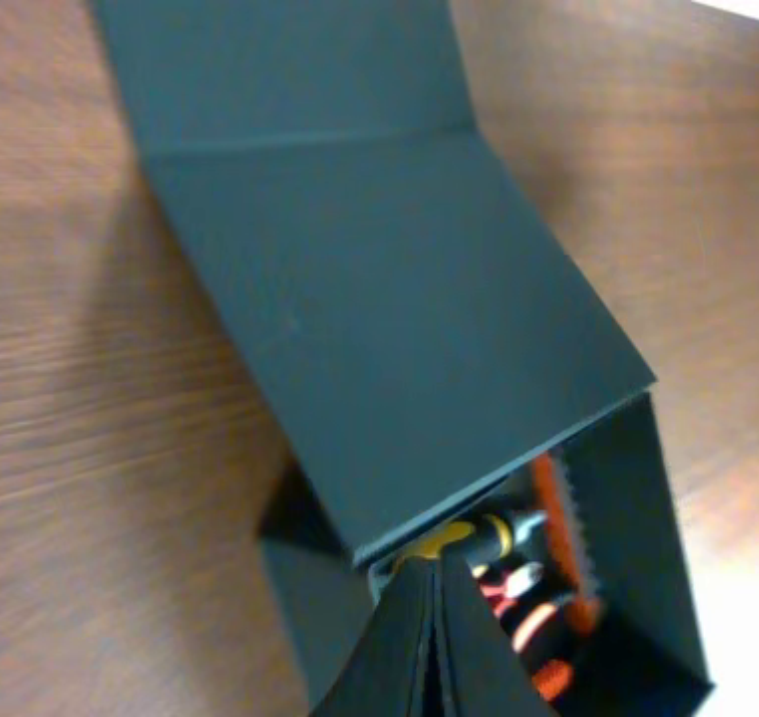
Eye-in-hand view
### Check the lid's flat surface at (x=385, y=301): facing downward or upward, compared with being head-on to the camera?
up

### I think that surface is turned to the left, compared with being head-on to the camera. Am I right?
no

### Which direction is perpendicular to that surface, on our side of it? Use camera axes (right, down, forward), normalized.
[0.43, -0.50, -0.75]

